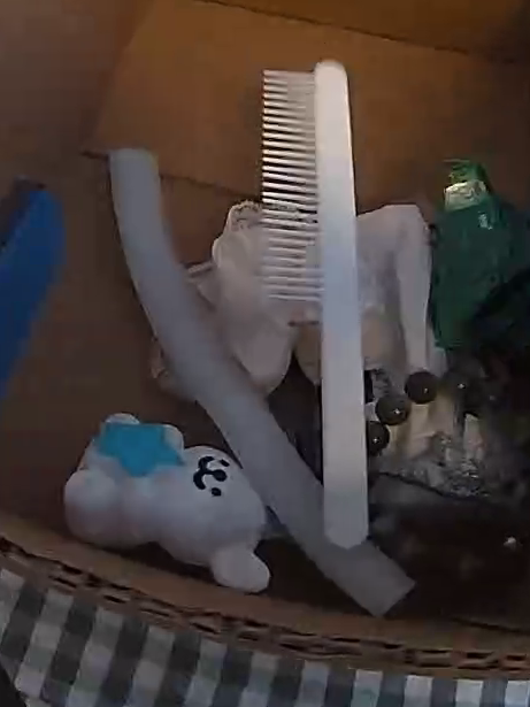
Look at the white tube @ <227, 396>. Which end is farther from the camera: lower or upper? Upper.
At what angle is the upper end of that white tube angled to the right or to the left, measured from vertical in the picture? Left by 31 degrees.
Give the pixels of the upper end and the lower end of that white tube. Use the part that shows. <99, 156> and <377, 617>
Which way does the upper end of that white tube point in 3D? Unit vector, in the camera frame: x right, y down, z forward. [-0.49, -0.81, 0.31]
